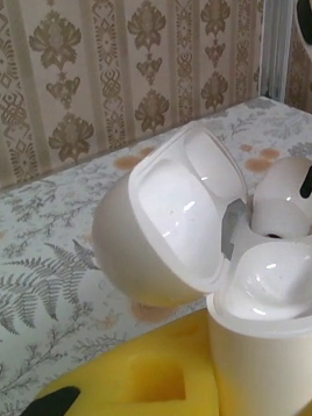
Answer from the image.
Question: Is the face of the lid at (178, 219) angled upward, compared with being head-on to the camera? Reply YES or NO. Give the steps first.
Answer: Normal (right, down, forward): [0.73, -0.50, -0.46]
Result: YES

